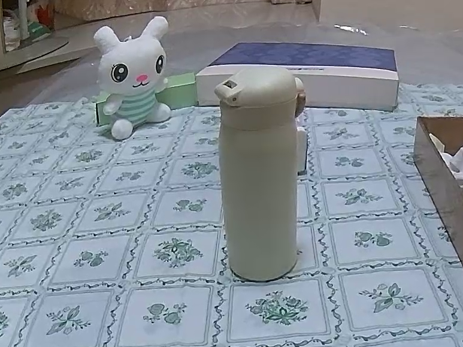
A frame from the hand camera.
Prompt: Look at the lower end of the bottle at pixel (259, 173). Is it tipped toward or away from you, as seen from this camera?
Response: away

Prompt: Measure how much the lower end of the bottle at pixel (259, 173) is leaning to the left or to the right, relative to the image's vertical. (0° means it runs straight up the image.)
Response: right by 1 degree

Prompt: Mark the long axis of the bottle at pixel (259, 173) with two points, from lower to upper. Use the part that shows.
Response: (264, 280) and (259, 66)

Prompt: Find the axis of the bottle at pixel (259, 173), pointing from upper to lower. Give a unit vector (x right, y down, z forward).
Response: [0.07, 0.91, 0.42]

